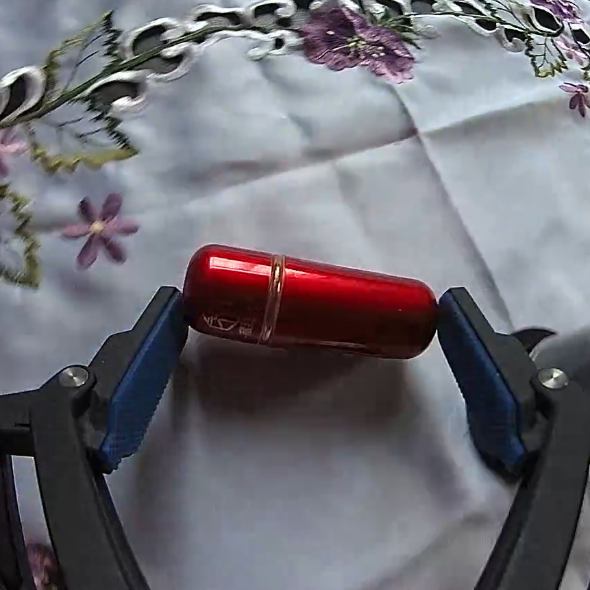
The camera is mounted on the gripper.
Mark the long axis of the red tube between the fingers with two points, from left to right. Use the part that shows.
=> (x=184, y=285) and (x=436, y=321)
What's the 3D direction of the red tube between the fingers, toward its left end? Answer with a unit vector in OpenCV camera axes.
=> [-0.97, -0.15, -0.18]
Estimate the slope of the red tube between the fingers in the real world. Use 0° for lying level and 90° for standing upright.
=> 4 degrees.
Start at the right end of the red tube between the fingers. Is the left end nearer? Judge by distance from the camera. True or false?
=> True.
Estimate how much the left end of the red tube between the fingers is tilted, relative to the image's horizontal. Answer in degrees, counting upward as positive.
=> 8
